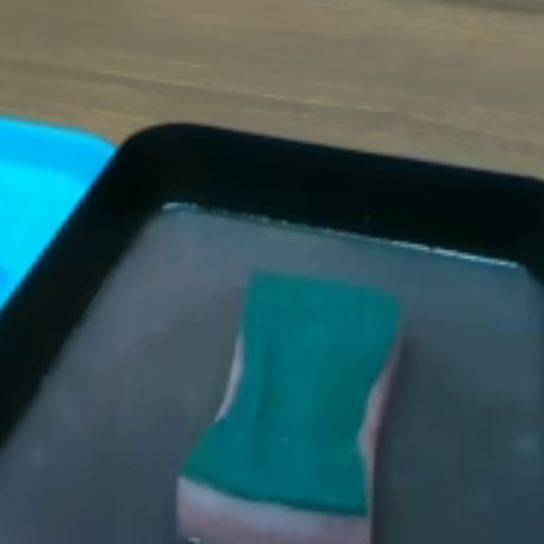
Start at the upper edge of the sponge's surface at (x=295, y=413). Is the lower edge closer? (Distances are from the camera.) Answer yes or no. Yes
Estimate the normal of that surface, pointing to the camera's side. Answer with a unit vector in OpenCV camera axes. x=0.00, y=-0.77, z=-0.64
